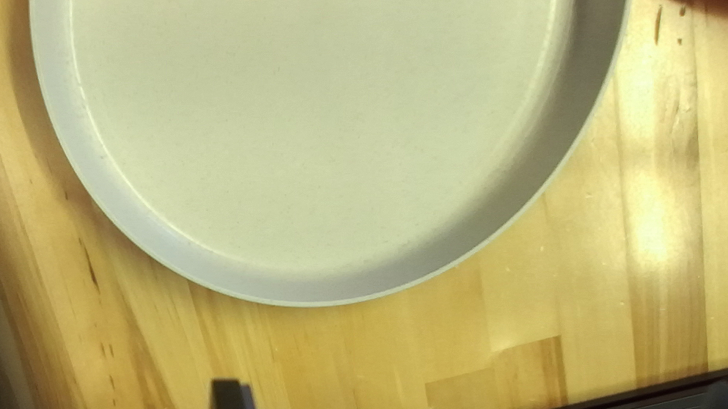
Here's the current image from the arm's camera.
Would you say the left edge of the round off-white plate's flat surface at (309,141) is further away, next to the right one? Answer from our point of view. No.
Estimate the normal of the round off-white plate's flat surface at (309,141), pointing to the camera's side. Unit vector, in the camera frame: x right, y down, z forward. (0.23, 0.10, -0.97)
